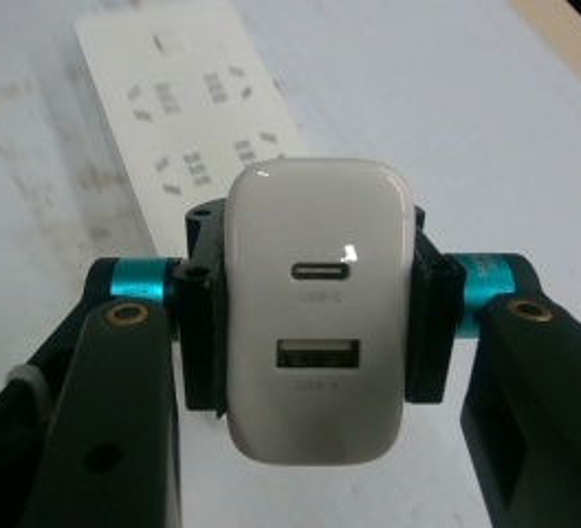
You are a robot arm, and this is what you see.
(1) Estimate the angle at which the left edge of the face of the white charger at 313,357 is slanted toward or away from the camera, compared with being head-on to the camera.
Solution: toward by 5 degrees
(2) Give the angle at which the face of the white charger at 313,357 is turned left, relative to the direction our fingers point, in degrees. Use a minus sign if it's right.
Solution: 1
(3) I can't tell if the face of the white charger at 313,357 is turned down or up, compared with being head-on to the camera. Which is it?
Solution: down
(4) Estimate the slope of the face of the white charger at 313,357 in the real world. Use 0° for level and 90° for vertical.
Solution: 32 degrees
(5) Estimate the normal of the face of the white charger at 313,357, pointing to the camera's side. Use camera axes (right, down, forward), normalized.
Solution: [0.04, 0.14, -0.99]
